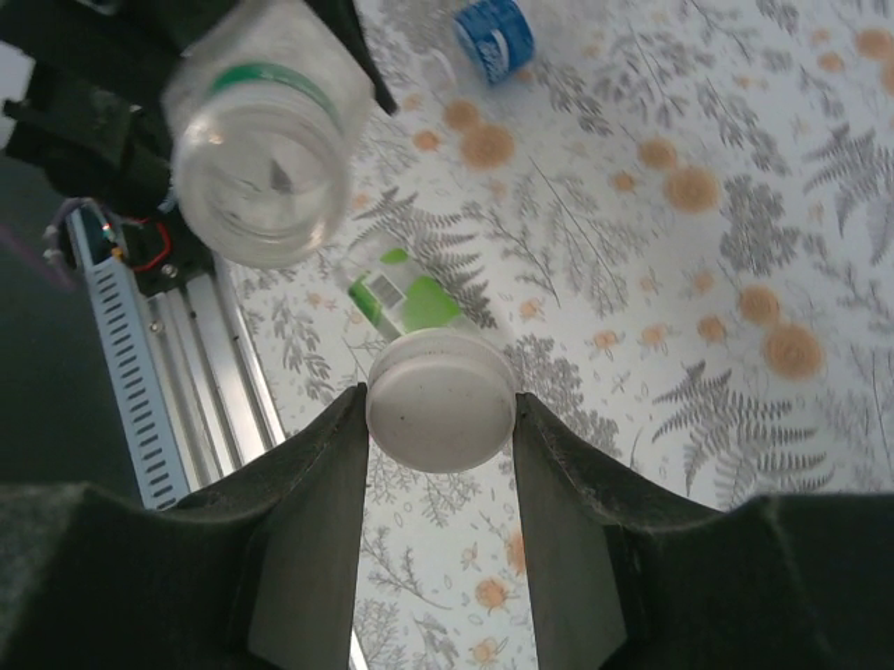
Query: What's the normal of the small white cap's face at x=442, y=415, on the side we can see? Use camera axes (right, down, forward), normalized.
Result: x=0.01, y=0.44, z=-0.90
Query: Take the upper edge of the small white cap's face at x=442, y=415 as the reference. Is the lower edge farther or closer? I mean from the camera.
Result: farther
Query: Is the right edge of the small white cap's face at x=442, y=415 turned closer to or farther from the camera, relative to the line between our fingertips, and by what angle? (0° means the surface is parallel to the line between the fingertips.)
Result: farther by 1 degree
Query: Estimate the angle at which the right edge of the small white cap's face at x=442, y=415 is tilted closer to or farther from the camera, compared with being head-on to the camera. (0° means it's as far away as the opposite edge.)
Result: 0 degrees
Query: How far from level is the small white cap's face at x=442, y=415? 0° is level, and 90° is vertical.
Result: 43 degrees
